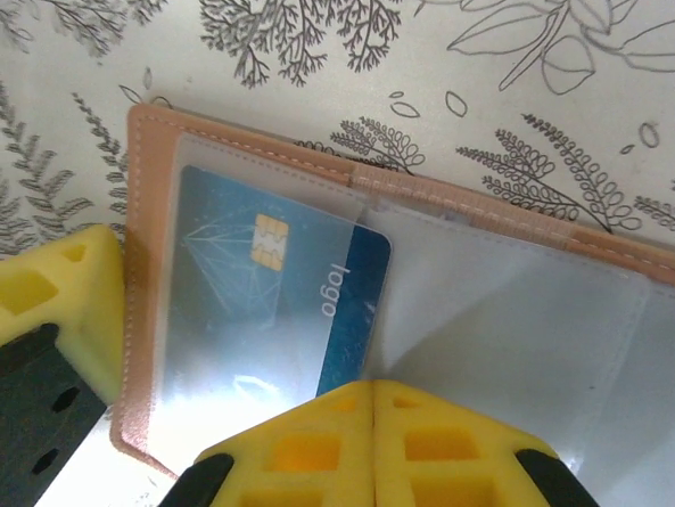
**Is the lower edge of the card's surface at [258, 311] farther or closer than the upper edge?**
farther

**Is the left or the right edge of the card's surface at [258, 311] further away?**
the left edge

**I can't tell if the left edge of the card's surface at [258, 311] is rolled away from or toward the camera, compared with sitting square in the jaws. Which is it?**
away from the camera

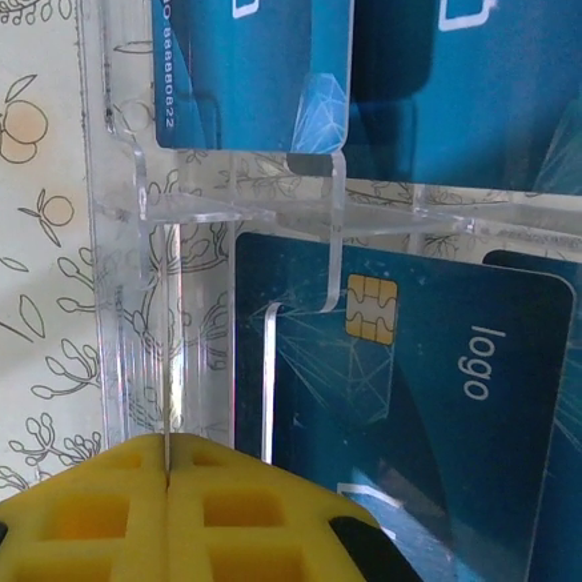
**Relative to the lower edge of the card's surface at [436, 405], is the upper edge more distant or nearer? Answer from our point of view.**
nearer

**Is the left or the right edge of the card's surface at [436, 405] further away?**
the left edge

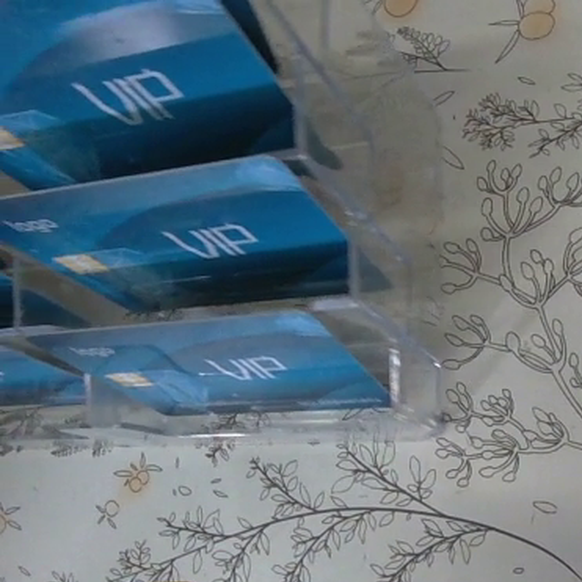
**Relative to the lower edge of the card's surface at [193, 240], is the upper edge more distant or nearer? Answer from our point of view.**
nearer

